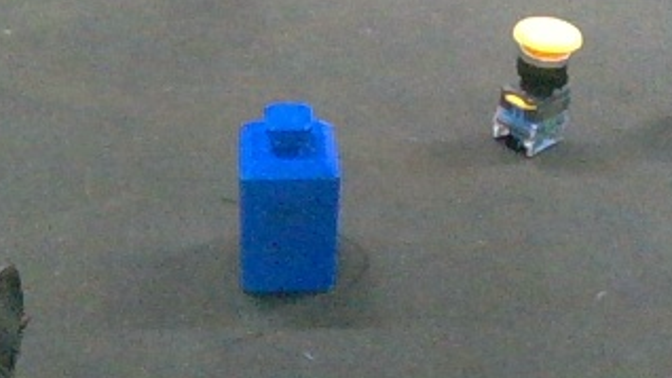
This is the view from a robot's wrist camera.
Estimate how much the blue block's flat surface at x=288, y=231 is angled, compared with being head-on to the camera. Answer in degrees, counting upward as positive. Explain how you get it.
Normal (right, down, forward): x=0.10, y=0.58, z=-0.81
Result: -38
